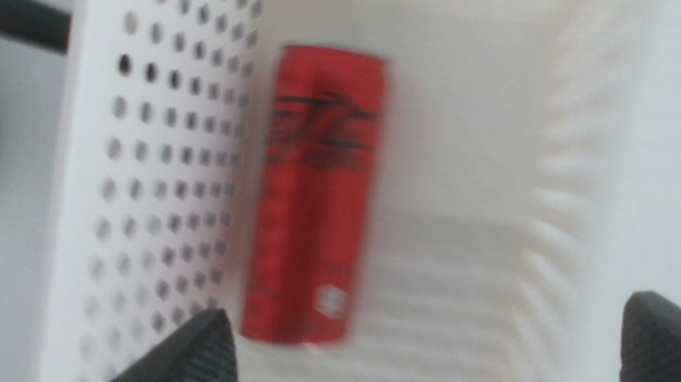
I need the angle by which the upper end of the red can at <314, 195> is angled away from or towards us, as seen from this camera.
2° towards.
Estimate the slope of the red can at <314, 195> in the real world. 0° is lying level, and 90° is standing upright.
0°.
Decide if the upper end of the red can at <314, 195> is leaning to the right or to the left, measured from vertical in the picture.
Right.
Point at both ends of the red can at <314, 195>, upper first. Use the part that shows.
<339, 48> and <289, 346>
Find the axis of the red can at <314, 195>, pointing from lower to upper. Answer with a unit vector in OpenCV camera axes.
(0.16, -0.99, -0.02)
